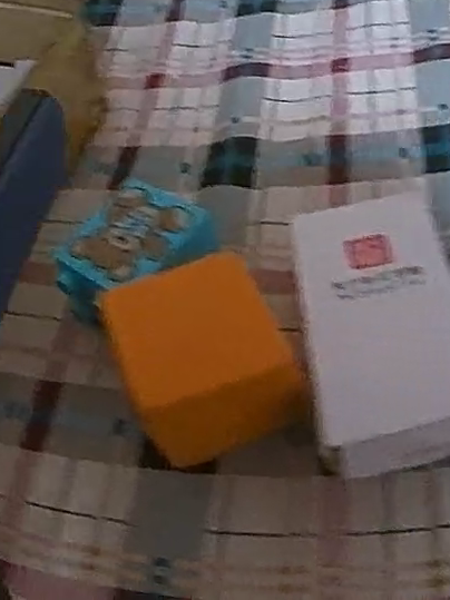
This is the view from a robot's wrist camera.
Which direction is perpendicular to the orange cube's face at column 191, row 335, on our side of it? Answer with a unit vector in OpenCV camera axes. (-0.15, -0.54, -0.83)
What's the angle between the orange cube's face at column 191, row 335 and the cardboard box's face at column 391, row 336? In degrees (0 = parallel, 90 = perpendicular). 2 degrees
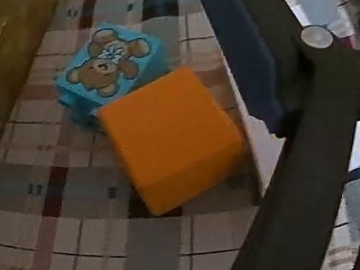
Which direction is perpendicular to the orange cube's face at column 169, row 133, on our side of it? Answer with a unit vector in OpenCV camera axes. (-0.12, -0.41, -0.90)
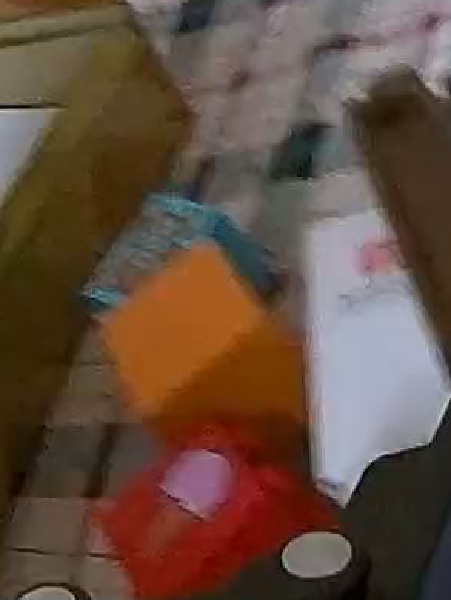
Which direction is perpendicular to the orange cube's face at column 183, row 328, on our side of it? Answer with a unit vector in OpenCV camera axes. (-0.55, -0.59, -0.59)
